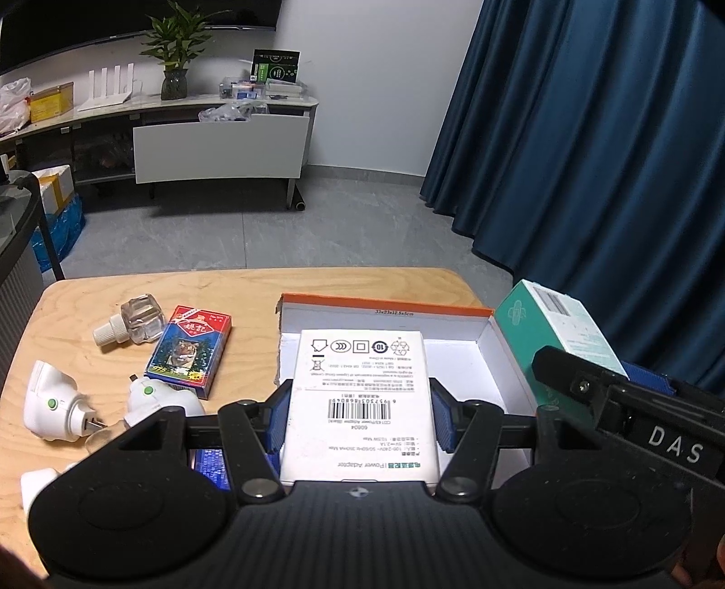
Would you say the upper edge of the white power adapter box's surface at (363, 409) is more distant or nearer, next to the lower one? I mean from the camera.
more distant
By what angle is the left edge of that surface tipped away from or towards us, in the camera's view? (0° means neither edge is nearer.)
towards by 3 deg
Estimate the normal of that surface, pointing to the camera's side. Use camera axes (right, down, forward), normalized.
x=0.04, y=-0.79, z=-0.62
